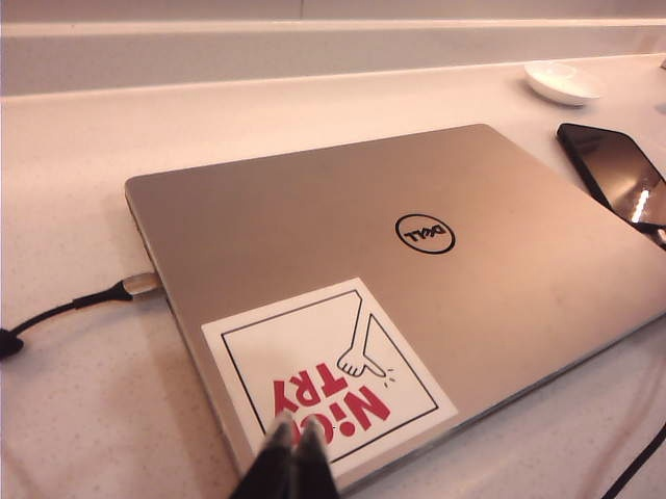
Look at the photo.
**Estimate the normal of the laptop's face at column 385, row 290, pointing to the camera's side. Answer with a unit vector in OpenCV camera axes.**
[0.15, -0.73, -0.67]

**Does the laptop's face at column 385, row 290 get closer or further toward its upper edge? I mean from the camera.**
Further.

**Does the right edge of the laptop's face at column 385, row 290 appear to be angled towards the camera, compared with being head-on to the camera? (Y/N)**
N

